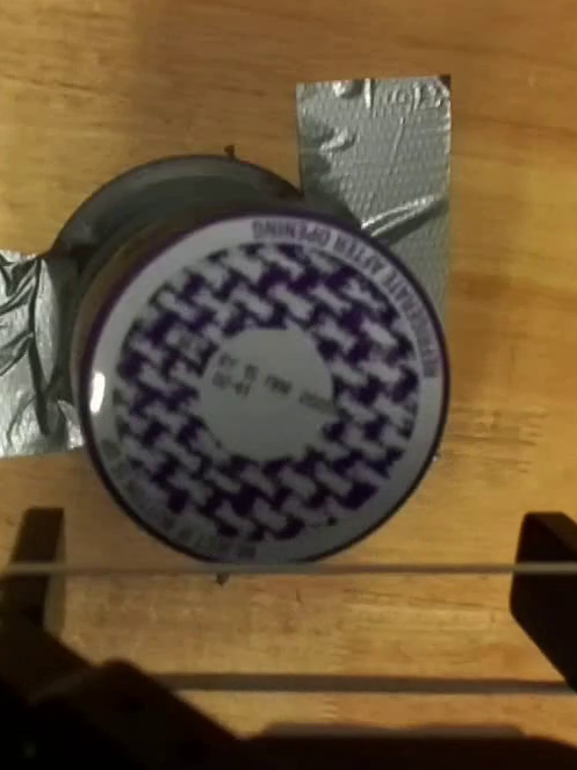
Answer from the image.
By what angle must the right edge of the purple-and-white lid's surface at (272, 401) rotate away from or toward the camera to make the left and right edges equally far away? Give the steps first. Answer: Normal (right, down, forward): x=0.18, y=0.22, z=-0.96
Result: turn it 10 deg toward the camera
